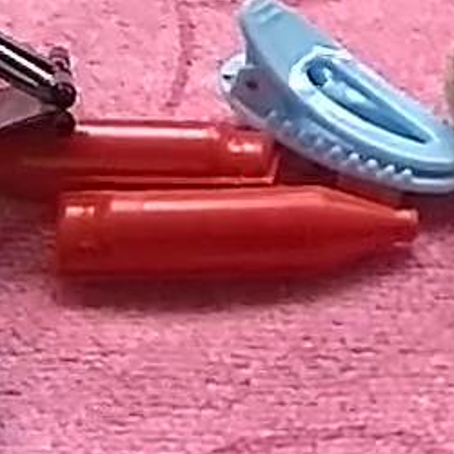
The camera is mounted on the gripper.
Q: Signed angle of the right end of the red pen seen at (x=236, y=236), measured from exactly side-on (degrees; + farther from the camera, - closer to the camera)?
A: -3
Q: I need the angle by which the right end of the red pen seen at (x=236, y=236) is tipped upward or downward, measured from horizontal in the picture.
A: 2 deg up
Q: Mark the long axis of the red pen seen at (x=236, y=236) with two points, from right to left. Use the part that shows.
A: (x=418, y=228) and (x=54, y=240)
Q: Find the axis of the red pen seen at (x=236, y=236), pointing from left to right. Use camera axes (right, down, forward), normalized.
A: (1.00, -0.04, -0.06)
